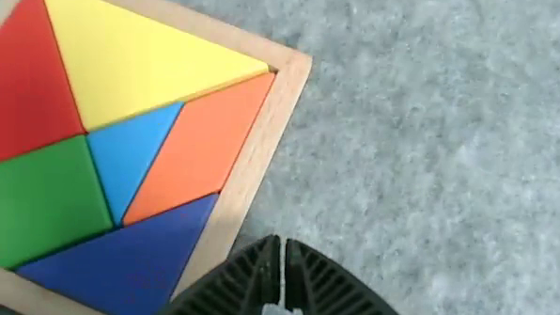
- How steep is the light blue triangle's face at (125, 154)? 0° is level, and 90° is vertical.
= 1 deg
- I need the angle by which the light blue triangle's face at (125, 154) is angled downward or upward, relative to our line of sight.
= 20 deg up
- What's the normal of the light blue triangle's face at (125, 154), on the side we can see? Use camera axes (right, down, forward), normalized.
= [0.02, -0.32, -0.95]
